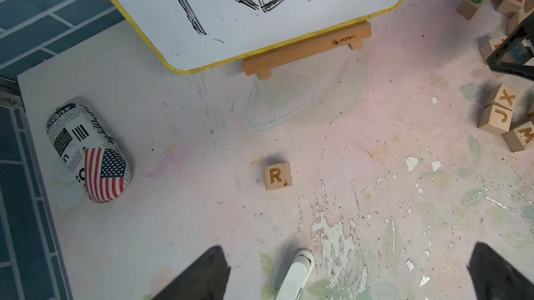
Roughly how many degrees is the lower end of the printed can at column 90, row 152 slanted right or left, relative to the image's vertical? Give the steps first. Ends: lower column 119, row 196; upper column 59, row 105
Result: right by 33°
